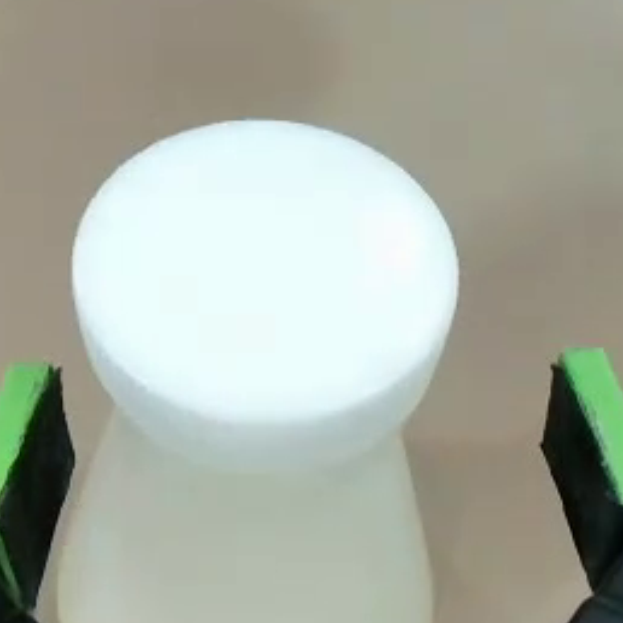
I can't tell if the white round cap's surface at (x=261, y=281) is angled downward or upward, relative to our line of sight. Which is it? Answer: Up
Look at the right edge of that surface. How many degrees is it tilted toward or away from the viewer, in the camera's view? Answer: Away by 1 deg
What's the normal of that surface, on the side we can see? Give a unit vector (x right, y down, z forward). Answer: x=0.06, y=-0.55, z=-0.83
